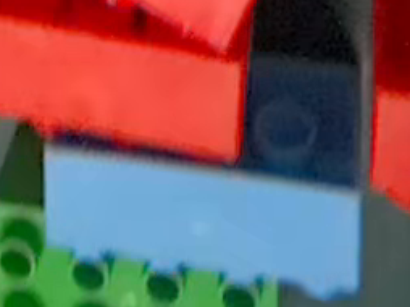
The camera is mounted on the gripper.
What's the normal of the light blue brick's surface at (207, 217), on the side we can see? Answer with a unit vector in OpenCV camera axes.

(-0.12, 0.58, -0.80)

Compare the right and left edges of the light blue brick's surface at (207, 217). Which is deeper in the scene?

Left.

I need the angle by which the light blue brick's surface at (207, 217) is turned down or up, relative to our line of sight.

Down by 38°.

